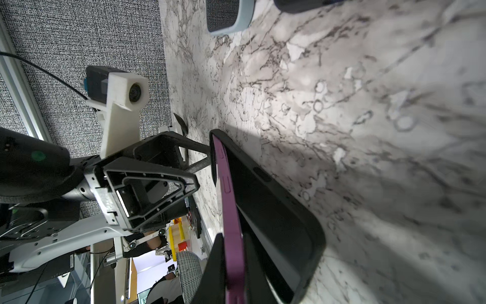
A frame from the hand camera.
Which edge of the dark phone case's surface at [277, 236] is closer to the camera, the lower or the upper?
upper
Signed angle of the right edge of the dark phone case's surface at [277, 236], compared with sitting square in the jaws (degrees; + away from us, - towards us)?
-60
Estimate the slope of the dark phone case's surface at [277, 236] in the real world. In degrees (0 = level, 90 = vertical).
3°
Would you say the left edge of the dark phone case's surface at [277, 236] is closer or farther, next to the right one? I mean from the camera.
farther
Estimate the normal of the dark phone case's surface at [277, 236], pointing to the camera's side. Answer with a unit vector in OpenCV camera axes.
(-0.84, 0.21, -0.49)
